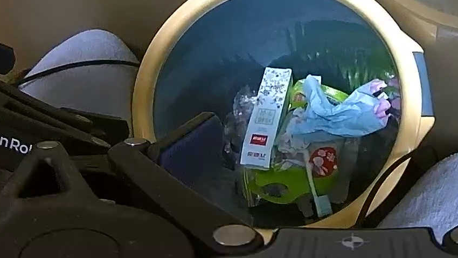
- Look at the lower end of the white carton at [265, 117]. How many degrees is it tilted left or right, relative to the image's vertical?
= 16° left.
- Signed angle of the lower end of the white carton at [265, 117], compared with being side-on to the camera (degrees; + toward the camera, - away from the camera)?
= 29
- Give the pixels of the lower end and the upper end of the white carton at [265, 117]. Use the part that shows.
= [251, 169] and [281, 65]
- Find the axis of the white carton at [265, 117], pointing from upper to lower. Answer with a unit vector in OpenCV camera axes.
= [-0.29, 0.85, -0.43]
